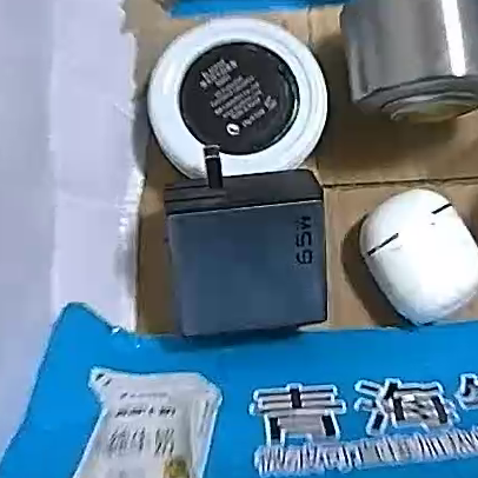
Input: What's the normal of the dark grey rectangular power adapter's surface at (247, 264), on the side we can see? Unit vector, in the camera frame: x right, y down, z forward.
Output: x=0.00, y=0.30, z=-0.95
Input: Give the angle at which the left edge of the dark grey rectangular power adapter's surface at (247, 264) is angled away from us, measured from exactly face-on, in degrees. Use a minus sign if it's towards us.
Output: -1
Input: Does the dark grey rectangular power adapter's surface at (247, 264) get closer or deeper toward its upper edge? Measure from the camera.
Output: Closer.
